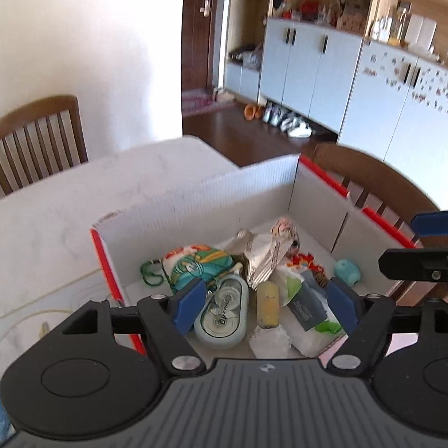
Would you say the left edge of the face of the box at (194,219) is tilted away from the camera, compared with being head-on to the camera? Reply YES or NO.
NO
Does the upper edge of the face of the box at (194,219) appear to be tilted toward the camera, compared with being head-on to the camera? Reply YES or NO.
YES
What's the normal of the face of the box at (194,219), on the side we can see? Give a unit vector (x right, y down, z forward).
[0.52, 0.57, -0.64]
